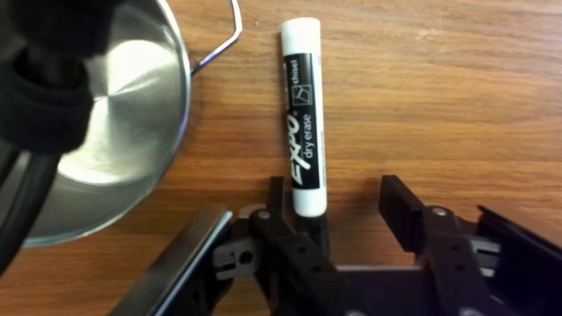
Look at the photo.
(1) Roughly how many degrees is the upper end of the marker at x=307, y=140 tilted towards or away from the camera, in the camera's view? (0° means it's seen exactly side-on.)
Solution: Towards by 6 degrees.
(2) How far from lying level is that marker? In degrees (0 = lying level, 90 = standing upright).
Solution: 0 degrees.
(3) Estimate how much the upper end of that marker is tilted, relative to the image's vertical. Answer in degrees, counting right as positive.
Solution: -2
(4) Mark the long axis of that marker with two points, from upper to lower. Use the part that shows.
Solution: x=302, y=17 and x=312, y=257
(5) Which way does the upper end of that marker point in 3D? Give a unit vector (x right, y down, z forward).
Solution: [-0.05, -0.99, -0.14]
